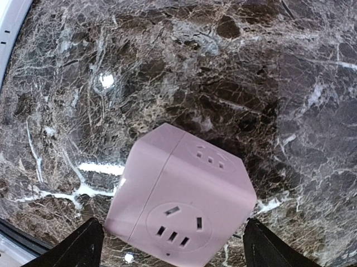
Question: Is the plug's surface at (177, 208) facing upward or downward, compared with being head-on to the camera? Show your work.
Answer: Normal (right, down, forward): x=-0.10, y=0.13, z=-0.99
Result: down

